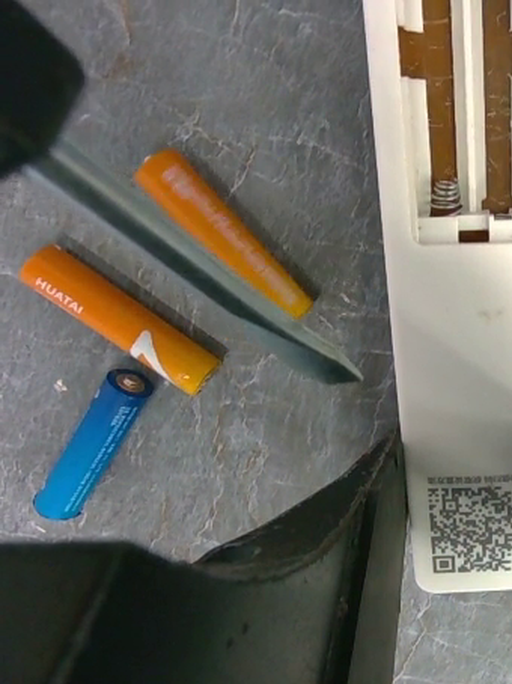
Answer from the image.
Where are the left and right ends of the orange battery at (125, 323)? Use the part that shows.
(32, 257) and (206, 380)

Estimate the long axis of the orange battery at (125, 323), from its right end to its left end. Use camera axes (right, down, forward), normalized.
[-0.78, -0.62, 0.06]

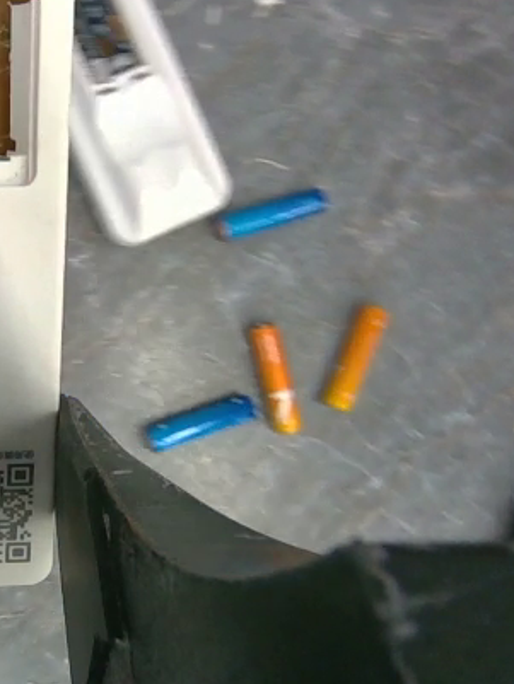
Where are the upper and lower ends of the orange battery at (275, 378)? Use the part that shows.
(262, 323) and (288, 435)

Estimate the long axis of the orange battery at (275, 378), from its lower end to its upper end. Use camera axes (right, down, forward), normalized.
[-0.21, -0.97, -0.10]

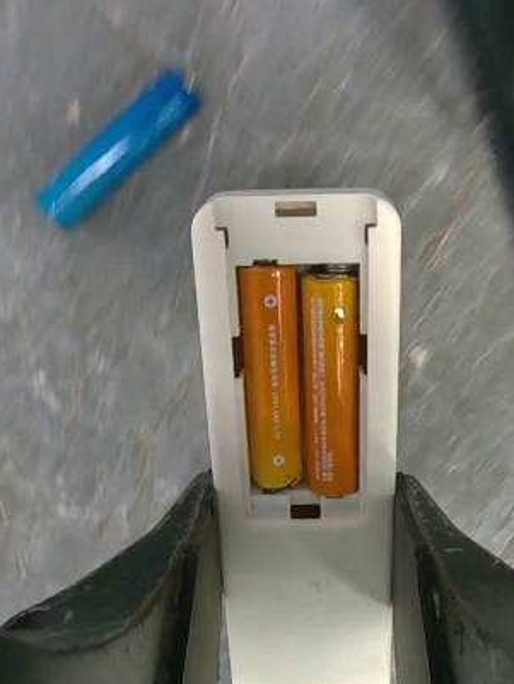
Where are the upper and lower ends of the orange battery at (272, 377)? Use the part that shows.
(267, 265) and (276, 488)

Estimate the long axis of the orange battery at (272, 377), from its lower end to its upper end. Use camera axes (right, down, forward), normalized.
[-0.04, -0.97, -0.25]

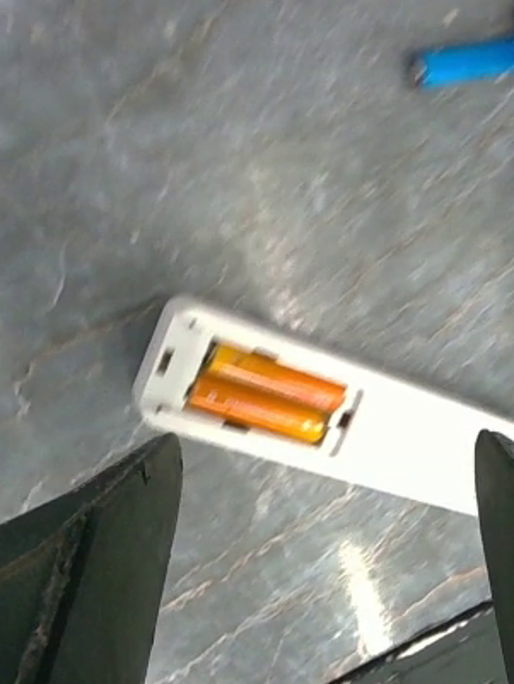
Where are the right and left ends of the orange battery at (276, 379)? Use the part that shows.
(342, 402) and (209, 355)

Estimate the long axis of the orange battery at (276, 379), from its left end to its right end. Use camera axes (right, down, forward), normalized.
[0.88, 0.33, 0.34]

